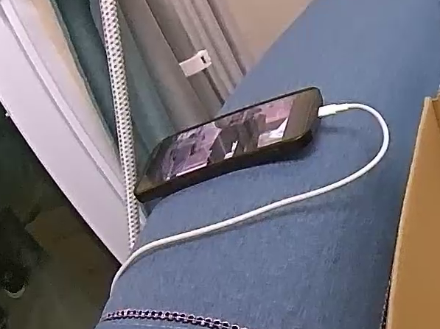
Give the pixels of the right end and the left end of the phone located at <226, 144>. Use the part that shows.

<325, 112> and <130, 182>

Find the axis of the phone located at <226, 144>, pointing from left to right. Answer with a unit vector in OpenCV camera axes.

[0.87, -0.26, -0.42]

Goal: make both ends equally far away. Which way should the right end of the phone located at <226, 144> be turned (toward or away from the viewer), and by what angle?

turn it 24 deg away from the viewer

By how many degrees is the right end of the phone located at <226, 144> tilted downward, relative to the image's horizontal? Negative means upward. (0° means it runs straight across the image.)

-20

